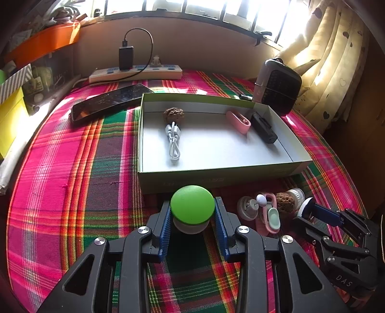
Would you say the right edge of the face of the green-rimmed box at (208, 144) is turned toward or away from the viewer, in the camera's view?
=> away from the viewer
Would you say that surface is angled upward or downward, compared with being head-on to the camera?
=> upward
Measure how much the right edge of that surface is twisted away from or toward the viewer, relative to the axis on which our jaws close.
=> 10° away from the viewer
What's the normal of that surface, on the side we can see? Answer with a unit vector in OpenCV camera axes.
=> [0.18, -0.65, -0.74]
